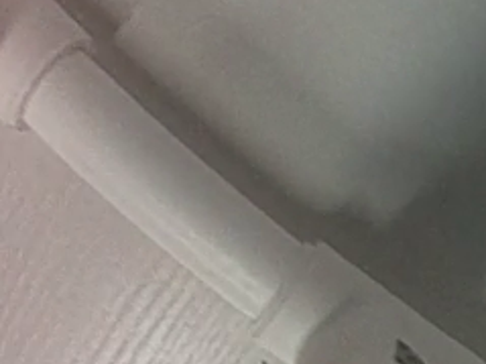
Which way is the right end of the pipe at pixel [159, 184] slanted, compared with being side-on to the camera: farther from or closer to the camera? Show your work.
Ends: right [281, 287]; left [44, 73]
Axis, left to right (right, down, forward): (0.77, 0.64, -0.07)
Result: Closer

